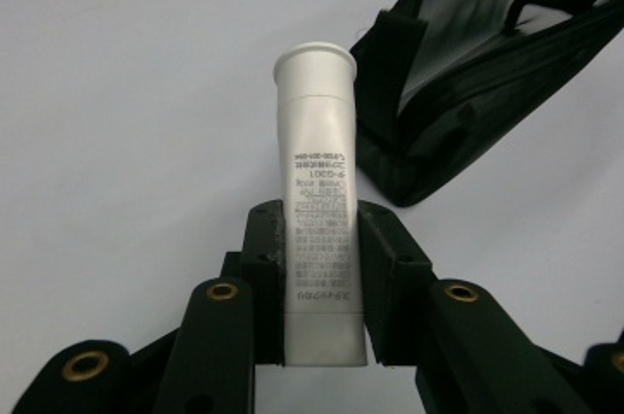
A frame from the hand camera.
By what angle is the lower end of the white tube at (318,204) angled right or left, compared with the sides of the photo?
3 deg right
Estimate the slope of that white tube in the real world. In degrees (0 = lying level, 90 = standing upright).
16 deg
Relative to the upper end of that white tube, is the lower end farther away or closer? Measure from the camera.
closer
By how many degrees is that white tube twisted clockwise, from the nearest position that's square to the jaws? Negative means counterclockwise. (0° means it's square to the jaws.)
-2
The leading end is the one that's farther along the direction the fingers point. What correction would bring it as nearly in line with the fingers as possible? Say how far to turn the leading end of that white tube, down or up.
turn it 56 deg down
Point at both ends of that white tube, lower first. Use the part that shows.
(326,365) and (309,43)
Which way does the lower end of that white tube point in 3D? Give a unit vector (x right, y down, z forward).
[0.04, 0.96, -0.29]
